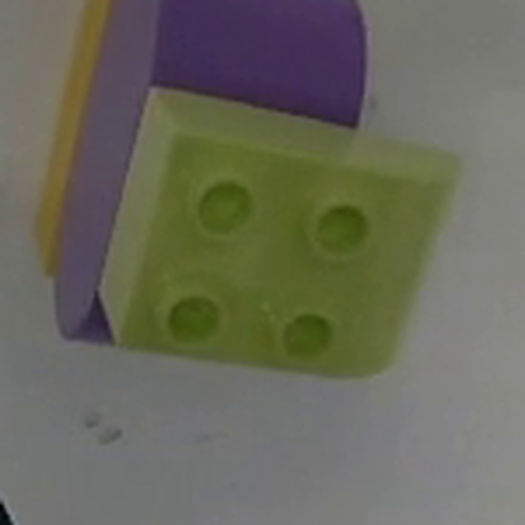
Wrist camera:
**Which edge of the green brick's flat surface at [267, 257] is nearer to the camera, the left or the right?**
Left

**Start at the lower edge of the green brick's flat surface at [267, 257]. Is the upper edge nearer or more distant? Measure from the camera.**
Nearer

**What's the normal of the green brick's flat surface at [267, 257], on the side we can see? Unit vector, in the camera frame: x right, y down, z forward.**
x=0.29, y=0.38, z=-0.88

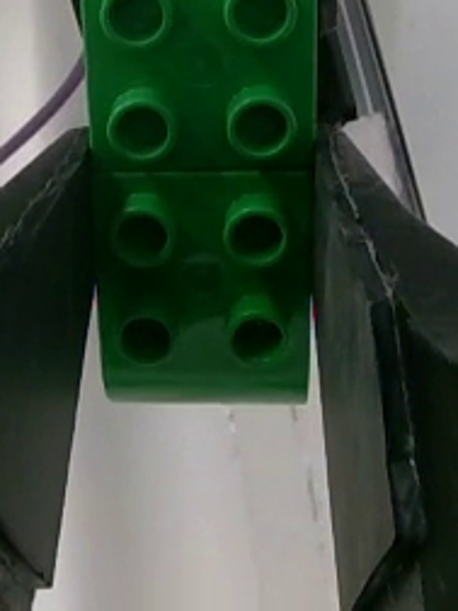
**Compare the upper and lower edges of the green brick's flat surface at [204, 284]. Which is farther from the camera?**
Lower

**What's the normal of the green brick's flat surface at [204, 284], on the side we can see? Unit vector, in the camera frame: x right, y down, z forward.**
x=0.01, y=0.49, z=-0.87

